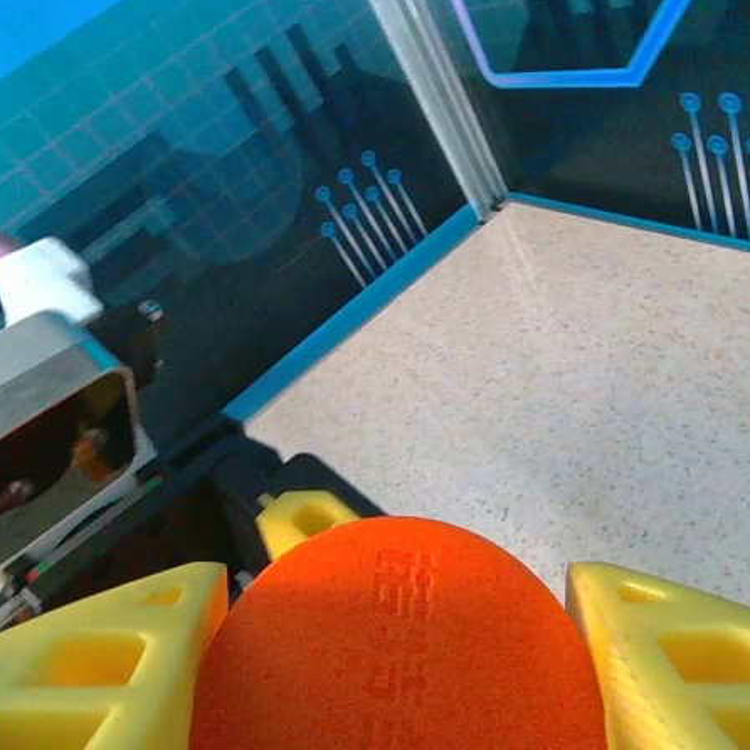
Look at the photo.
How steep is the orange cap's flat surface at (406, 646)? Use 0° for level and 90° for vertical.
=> 29 degrees.
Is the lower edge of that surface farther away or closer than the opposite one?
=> Closer.
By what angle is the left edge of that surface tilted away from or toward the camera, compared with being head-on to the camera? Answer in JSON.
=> {"direction": "toward", "degrees": 2}
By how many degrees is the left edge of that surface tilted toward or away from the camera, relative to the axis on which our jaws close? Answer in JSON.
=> {"direction": "toward", "degrees": 2}
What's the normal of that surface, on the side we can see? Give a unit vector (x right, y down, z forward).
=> (0.00, -0.67, -0.74)
